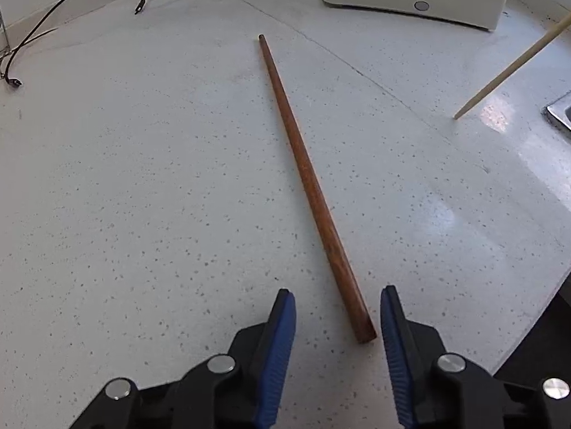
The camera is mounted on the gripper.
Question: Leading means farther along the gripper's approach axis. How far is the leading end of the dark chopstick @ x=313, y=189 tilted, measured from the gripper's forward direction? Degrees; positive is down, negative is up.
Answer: -41

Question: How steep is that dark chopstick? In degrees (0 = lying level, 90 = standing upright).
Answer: 0 deg

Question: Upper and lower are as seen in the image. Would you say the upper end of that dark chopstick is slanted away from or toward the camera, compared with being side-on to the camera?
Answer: away

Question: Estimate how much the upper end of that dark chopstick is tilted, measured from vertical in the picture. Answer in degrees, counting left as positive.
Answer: 19

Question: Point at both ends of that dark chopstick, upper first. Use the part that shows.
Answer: x=260, y=35 and x=368, y=342

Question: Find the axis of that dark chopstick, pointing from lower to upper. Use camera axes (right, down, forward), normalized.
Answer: [-0.22, -0.79, 0.58]

